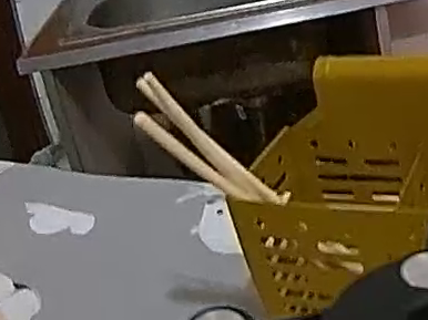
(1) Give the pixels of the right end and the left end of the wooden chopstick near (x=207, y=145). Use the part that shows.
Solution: (x=277, y=211) and (x=140, y=76)
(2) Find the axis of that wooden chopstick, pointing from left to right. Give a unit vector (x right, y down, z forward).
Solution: [0.70, 0.64, 0.32]
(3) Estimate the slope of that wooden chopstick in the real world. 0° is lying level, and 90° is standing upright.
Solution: 60 degrees.
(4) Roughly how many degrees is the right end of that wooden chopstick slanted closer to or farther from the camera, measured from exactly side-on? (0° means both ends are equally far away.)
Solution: Farther by 18 degrees.
